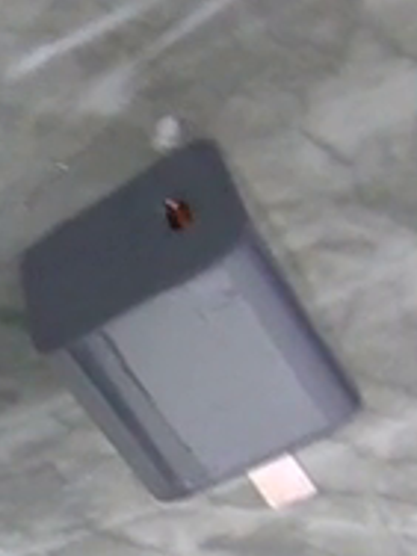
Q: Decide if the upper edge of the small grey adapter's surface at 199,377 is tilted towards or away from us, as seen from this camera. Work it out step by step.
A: Normal (right, down, forward): x=0.22, y=0.50, z=-0.84
Result: towards
